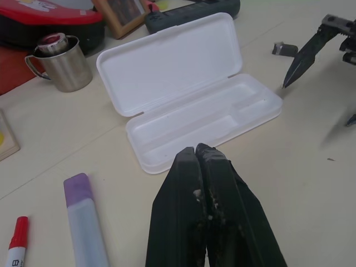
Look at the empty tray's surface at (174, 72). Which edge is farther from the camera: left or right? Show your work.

Normal (right, down, forward): (0.32, 0.27, -0.91)
Result: Right.

